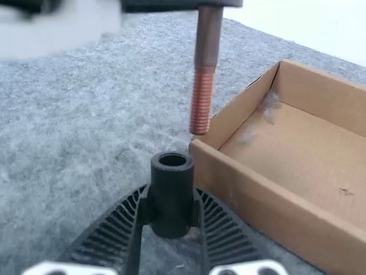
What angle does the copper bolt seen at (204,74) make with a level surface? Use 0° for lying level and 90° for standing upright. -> 67°.
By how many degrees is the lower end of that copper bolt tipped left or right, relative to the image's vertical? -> Left by 6°.
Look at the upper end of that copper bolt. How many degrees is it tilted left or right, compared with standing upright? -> Left by 3°.
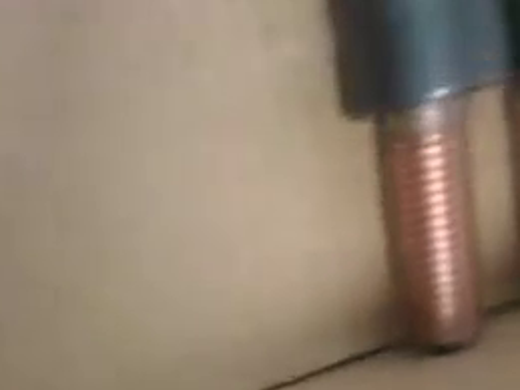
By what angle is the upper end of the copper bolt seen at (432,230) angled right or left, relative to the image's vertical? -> Left by 7°.
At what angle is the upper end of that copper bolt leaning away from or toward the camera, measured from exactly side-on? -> Away from the camera by 1°.
